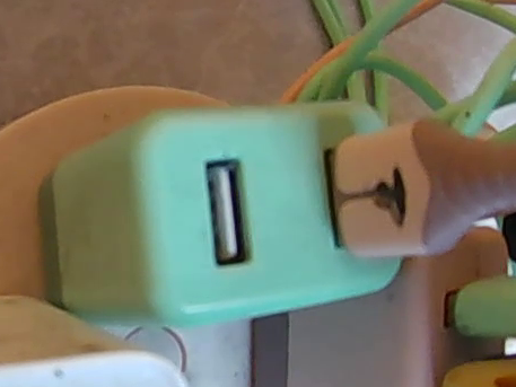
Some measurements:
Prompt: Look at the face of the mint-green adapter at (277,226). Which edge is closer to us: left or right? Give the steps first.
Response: Normal (right, down, forward): (0.48, -0.08, -0.87)
Result: The left edge

